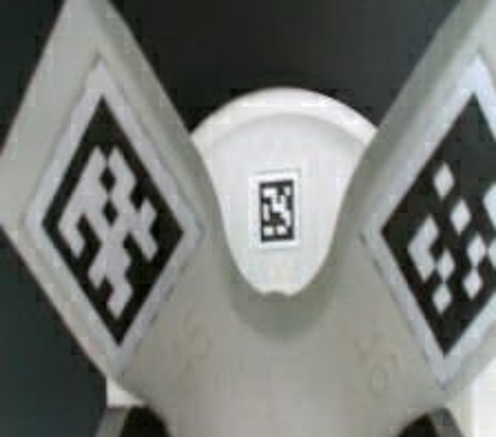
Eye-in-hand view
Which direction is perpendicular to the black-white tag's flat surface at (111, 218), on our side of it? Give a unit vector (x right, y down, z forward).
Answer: (0.01, 0.29, -0.96)
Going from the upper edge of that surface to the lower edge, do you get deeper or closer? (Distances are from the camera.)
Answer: deeper
